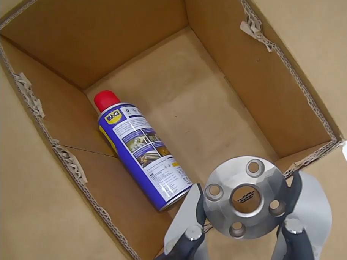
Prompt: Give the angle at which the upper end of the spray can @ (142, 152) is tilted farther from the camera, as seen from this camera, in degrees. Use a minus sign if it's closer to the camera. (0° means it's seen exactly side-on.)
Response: 21

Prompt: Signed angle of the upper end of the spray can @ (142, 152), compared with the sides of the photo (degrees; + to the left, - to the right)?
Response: 35

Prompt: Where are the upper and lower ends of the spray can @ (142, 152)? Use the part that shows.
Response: (101, 92) and (176, 201)

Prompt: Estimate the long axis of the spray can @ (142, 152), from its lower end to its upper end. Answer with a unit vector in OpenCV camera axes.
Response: x=-0.51, y=-0.79, z=0.34

